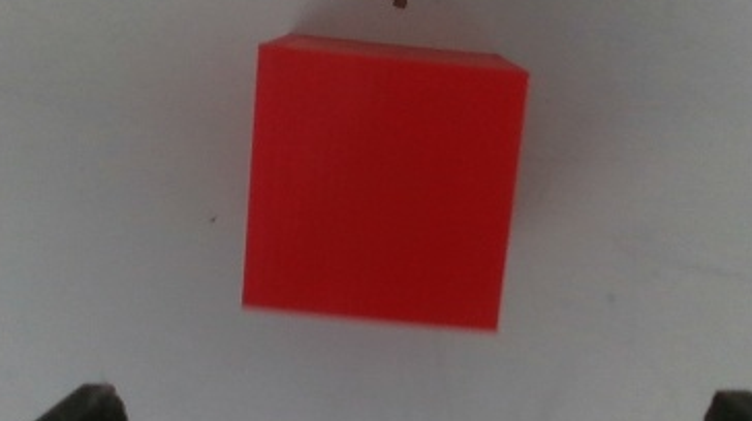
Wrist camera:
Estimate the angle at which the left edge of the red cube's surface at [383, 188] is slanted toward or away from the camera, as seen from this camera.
3° toward the camera
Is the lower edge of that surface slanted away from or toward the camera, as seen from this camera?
away from the camera
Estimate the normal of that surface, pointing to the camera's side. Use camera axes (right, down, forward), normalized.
(0.04, 0.21, -0.98)
